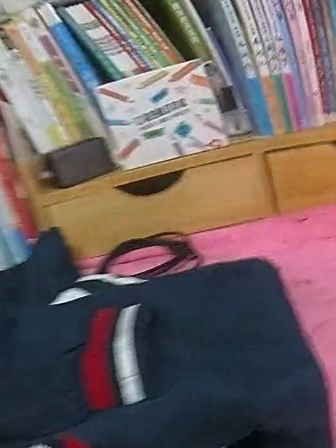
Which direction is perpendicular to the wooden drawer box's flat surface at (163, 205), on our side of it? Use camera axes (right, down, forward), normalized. [0.02, 0.18, -0.98]
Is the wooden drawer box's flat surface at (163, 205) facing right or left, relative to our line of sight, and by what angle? 1 degree right.
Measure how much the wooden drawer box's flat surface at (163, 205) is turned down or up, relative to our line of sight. 8 degrees down.
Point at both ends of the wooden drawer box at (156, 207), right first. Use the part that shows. (269, 185) and (43, 235)
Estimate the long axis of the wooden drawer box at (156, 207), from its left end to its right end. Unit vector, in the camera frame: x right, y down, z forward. [0.97, -0.23, -0.02]
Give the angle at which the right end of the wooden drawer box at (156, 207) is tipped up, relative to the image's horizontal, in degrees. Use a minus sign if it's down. 12
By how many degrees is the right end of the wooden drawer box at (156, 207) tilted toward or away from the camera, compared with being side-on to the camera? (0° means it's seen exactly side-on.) 2 degrees toward.
